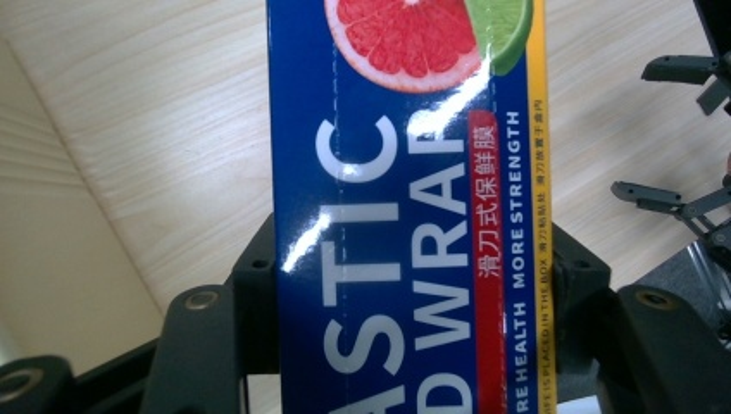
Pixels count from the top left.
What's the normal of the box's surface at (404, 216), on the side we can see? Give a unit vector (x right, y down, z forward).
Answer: (0.01, 0.02, -1.00)
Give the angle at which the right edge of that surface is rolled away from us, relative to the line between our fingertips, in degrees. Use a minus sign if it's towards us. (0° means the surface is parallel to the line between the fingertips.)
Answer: 1
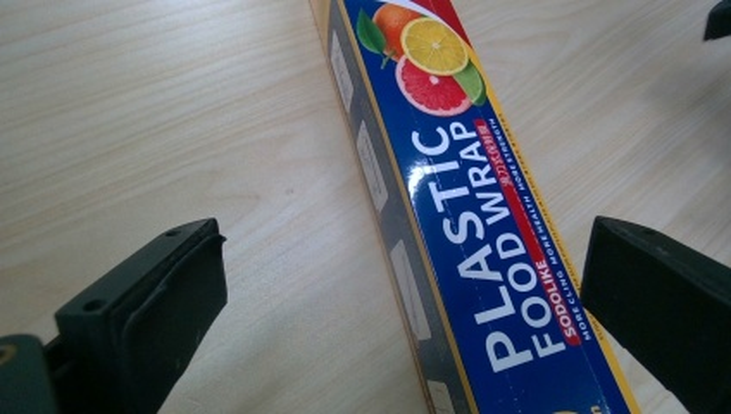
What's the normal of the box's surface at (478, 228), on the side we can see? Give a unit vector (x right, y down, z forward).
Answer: (0.16, -0.37, -0.92)
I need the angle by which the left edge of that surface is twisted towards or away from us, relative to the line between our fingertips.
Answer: 9 degrees towards
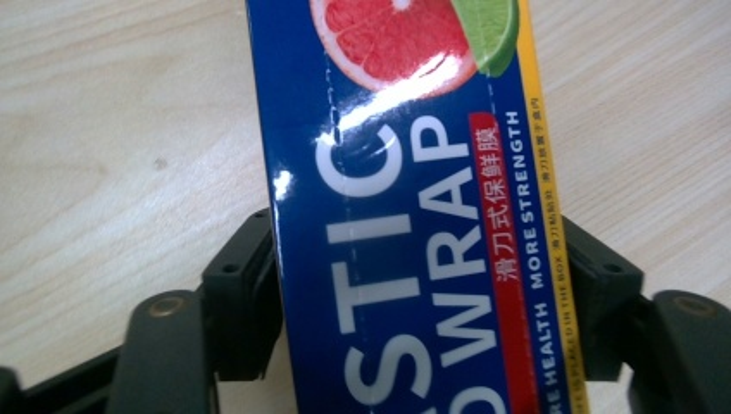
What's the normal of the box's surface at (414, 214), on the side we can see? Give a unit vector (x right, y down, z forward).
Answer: (0.11, -0.08, -0.99)
